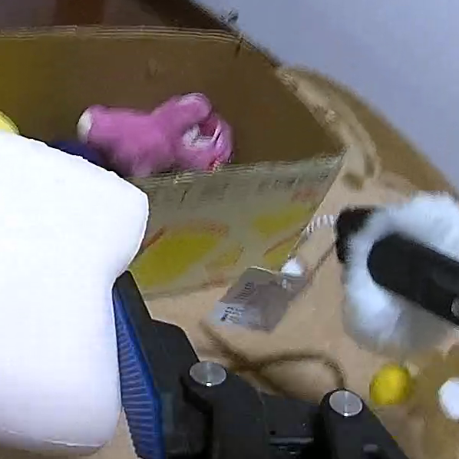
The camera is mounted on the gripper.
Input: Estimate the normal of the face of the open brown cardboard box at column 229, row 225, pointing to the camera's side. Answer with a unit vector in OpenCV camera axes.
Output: (0.44, 0.76, -0.47)
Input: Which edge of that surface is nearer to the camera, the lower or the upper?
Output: The upper edge.
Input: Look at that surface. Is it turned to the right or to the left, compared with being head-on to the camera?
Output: To the right.
